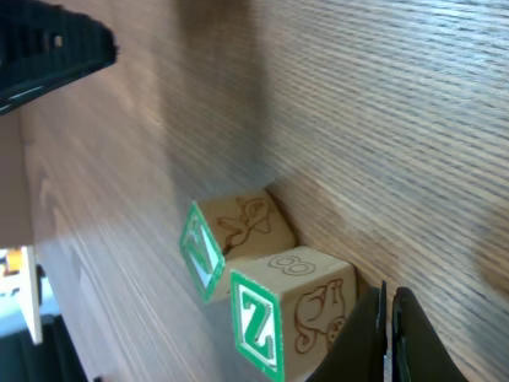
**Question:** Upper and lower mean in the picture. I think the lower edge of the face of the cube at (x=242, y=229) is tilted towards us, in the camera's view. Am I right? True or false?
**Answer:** true

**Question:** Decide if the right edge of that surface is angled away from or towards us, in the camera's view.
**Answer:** away from us

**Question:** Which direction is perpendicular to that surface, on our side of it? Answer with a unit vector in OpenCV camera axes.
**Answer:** x=0.22, y=-0.62, z=-0.75

